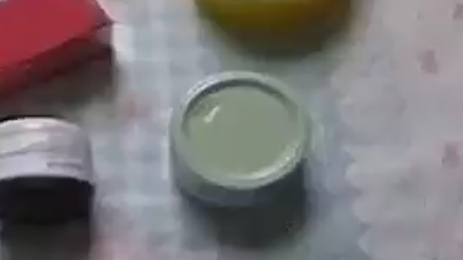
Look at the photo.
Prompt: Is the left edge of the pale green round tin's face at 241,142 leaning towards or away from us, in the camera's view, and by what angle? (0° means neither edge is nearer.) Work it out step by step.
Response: Normal (right, down, forward): [0.03, -0.37, -0.93]
Result: Towards by 2°

